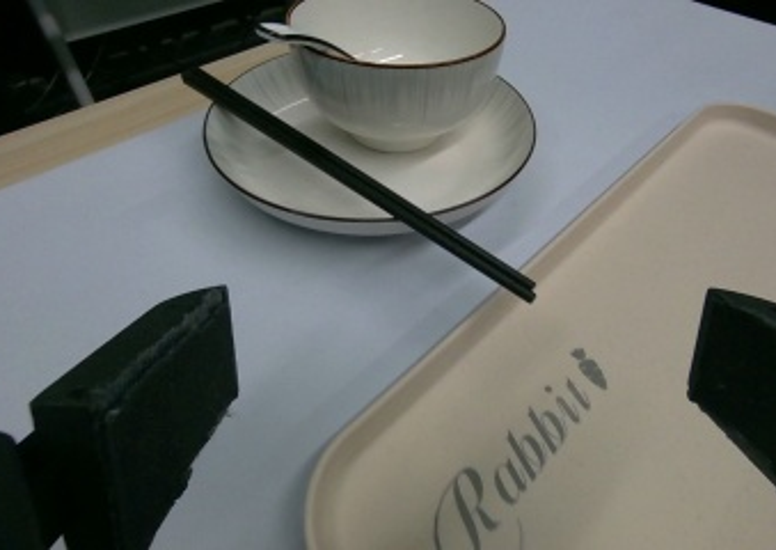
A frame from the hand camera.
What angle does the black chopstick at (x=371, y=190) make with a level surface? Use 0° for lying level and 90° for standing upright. 4 deg
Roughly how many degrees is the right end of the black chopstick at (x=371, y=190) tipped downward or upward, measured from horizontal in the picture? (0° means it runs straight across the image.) down by 33 deg
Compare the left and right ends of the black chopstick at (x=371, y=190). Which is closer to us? right
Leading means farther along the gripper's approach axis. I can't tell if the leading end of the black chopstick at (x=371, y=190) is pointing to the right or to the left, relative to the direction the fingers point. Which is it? left
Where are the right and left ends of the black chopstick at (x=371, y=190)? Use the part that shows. (x=536, y=295) and (x=184, y=70)
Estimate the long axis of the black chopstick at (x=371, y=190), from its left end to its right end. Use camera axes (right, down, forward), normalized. [0.75, 0.53, -0.39]
